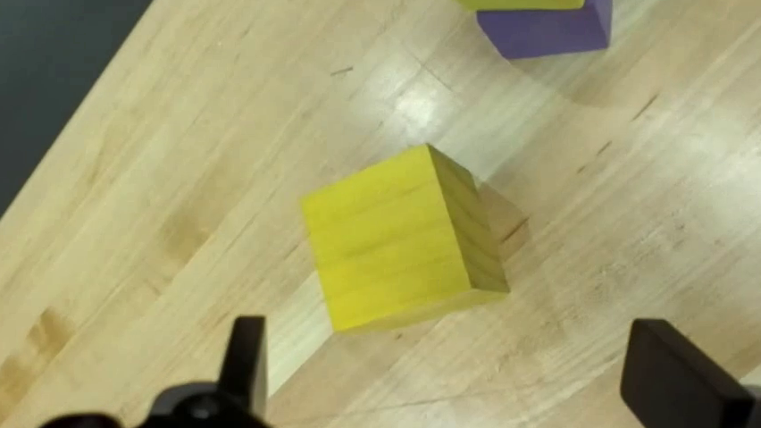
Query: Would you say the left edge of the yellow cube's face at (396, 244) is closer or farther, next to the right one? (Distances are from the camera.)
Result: farther
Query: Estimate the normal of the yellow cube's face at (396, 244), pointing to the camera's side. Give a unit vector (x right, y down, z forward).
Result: x=-0.40, y=-0.16, z=-0.90
